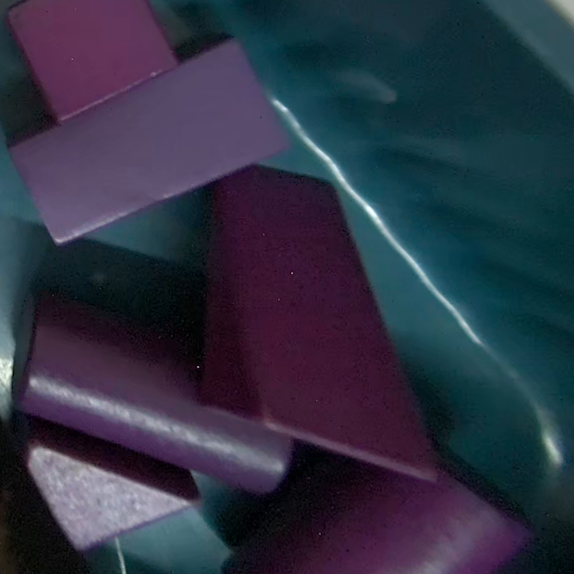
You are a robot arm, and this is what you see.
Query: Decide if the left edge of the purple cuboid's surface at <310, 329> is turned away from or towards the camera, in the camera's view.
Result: Towards the camera
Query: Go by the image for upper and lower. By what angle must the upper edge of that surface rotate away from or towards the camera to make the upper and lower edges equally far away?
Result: Turn it 24° towards the camera
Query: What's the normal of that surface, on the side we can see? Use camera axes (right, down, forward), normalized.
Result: (0.45, -0.40, -0.79)
